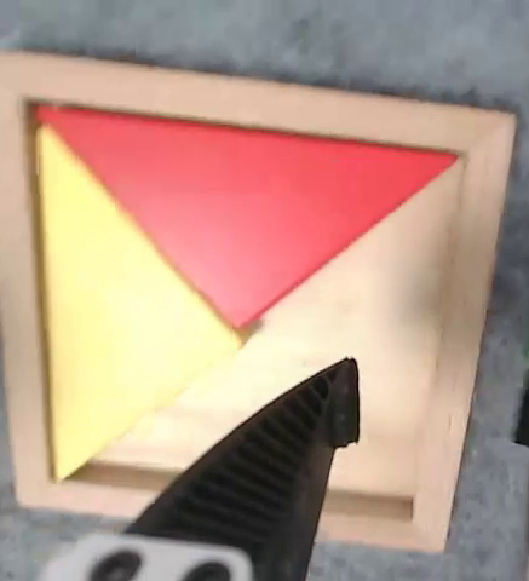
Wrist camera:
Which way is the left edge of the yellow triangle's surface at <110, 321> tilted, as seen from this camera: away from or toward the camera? away from the camera
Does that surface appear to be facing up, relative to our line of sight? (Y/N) N
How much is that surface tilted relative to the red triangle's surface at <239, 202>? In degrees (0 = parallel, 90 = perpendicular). 1 deg
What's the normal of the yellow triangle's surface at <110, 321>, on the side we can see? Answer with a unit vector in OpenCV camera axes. [-0.25, 0.24, -0.94]
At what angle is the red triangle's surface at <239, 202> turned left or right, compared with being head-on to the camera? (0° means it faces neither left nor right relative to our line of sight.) left by 17 deg
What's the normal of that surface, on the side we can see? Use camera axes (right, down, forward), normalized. [-0.24, 0.26, -0.93]
